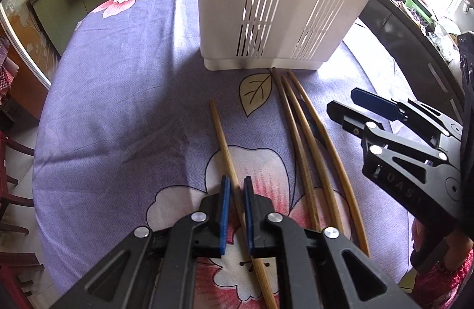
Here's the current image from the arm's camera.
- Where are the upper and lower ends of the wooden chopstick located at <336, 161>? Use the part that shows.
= <289, 71> and <366, 256>
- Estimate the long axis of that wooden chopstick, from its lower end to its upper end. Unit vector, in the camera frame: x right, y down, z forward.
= [-0.34, -0.91, 0.23]
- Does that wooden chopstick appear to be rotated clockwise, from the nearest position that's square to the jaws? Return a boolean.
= false
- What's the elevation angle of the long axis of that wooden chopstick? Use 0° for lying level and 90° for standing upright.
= 0 degrees
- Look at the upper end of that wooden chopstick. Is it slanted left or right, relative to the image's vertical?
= left
